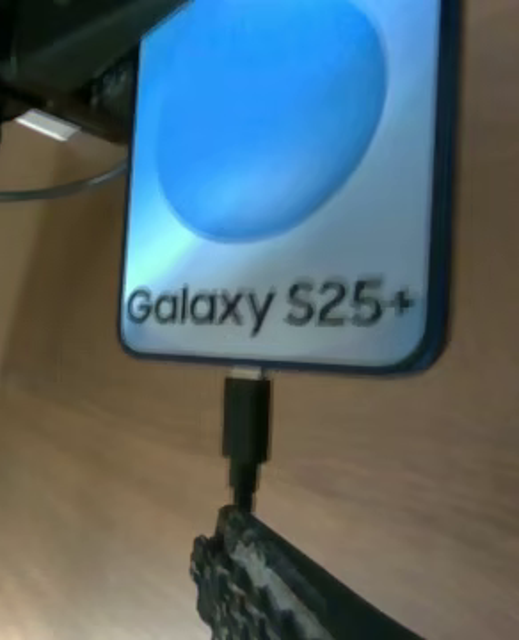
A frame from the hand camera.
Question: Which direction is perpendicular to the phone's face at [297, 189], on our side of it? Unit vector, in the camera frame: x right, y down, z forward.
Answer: x=-0.47, y=-0.11, z=-0.87

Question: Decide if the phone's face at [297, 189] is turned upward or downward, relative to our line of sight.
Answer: Up.

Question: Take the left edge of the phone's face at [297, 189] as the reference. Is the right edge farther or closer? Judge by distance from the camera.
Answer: Closer.

